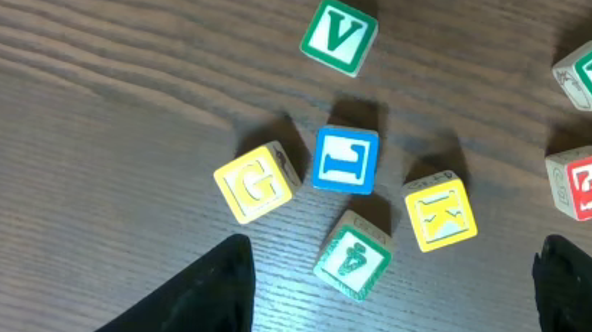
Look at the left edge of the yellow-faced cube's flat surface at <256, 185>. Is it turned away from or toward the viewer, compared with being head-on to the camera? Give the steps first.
Normal (right, down, forward): [-0.15, 0.12, -0.98]
Result: Away from the viewer.
